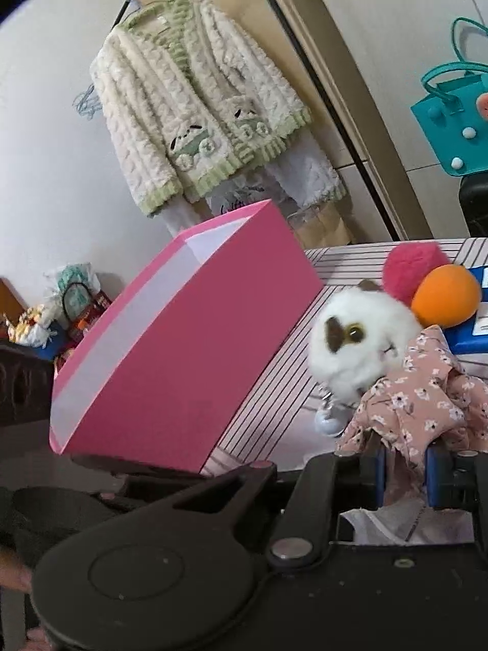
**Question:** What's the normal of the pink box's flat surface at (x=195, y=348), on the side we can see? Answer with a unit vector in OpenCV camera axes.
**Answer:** x=0.57, y=0.02, z=-0.82

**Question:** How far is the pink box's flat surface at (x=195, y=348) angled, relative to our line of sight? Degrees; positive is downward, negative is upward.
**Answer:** 4

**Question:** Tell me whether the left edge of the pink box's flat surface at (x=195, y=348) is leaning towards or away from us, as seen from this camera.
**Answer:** towards

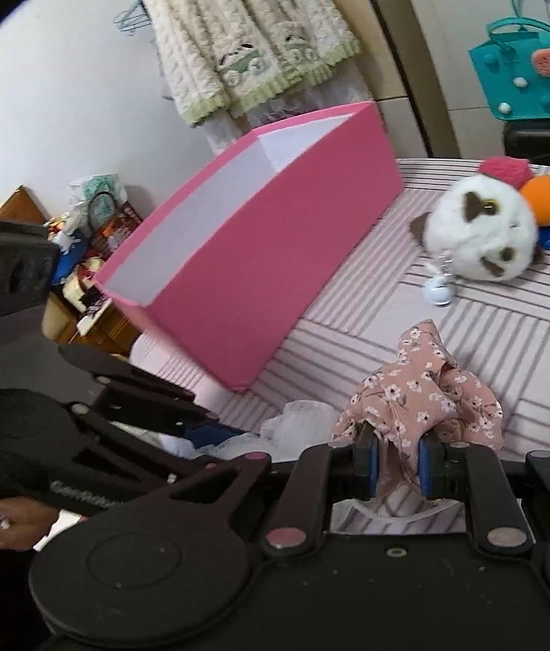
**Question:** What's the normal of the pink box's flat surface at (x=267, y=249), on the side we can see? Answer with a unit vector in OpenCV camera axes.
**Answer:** x=0.63, y=0.20, z=-0.75

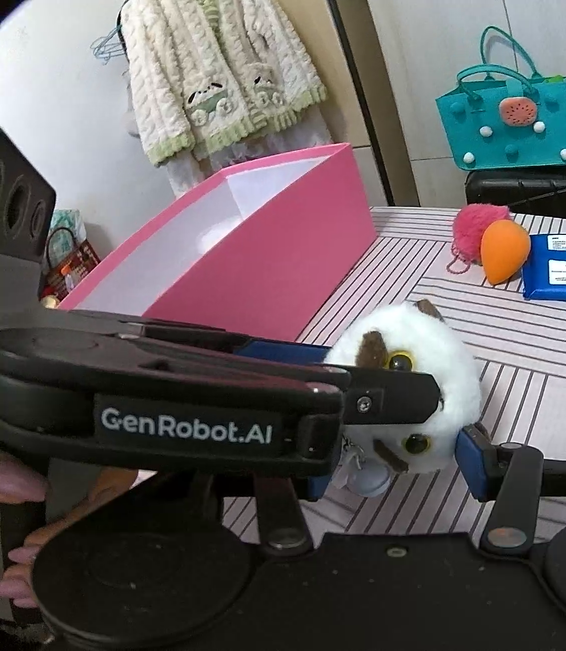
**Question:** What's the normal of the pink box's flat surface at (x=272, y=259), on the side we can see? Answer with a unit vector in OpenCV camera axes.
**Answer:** x=0.73, y=0.12, z=-0.67

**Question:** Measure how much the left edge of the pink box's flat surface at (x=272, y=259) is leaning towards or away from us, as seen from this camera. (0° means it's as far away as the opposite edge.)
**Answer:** 45° towards

